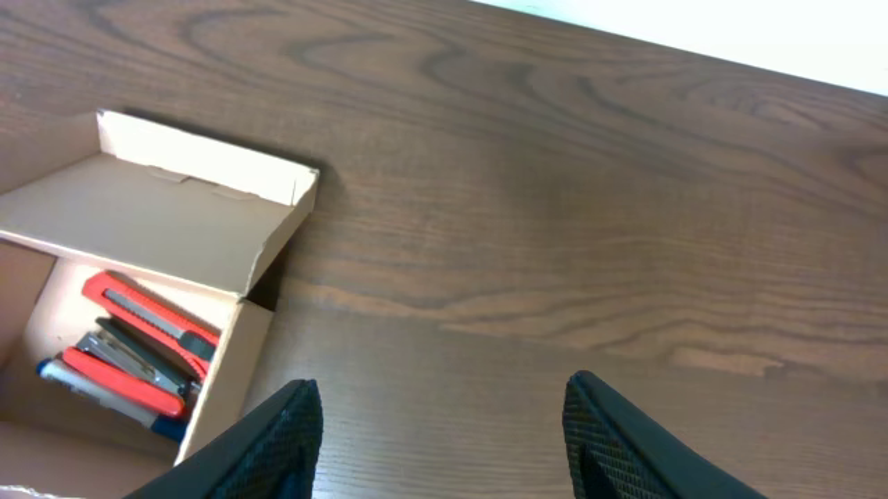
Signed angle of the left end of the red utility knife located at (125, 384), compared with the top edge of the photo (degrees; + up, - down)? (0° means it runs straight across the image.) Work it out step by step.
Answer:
Ends: left (62, 353); right (182, 412)
Result: 26
